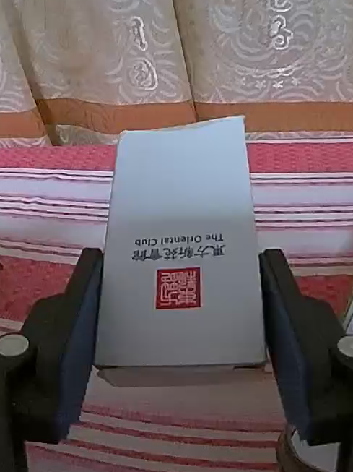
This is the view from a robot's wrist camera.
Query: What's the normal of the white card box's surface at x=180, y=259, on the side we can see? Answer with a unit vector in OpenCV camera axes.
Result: x=-0.15, y=-0.47, z=-0.87
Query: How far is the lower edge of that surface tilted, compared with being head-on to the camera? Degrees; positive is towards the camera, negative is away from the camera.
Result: 25
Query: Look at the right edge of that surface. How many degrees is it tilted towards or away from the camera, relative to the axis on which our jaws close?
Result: 9° towards
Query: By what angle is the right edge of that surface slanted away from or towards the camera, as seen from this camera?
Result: 9° towards
